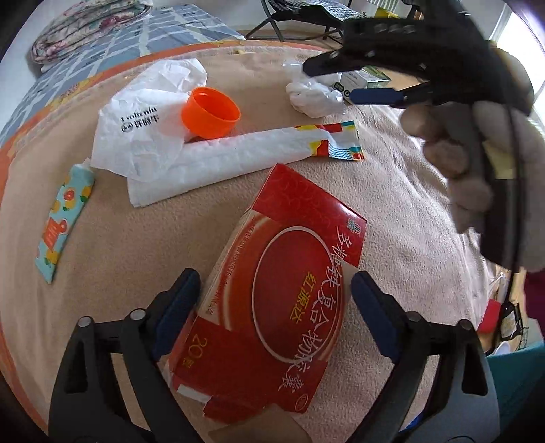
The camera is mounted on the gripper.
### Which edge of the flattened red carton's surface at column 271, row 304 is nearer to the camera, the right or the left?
left

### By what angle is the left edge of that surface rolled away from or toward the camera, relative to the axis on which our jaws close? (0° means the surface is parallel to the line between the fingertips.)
toward by 20°

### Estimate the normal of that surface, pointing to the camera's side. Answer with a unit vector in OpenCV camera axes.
x=0.35, y=-0.36, z=-0.87

